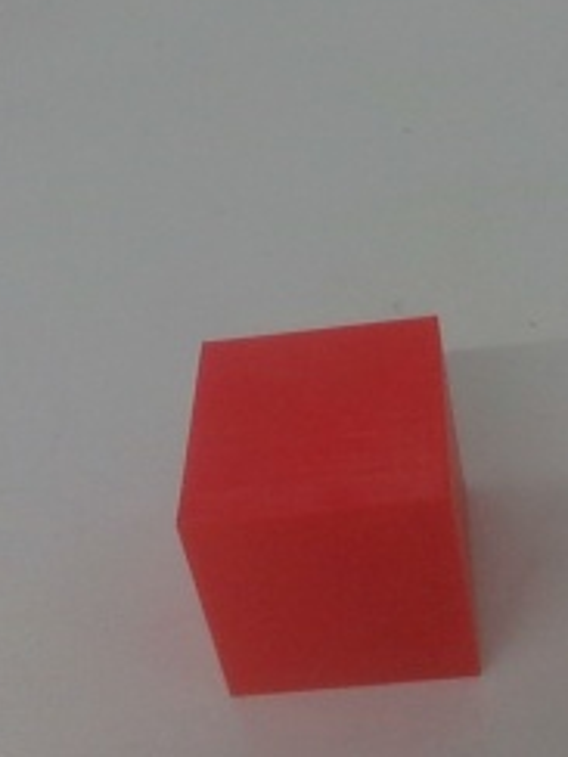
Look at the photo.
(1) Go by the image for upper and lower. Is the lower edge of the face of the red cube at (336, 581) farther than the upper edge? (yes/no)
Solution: yes
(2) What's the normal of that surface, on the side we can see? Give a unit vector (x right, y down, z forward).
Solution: (-0.01, 0.67, -0.75)
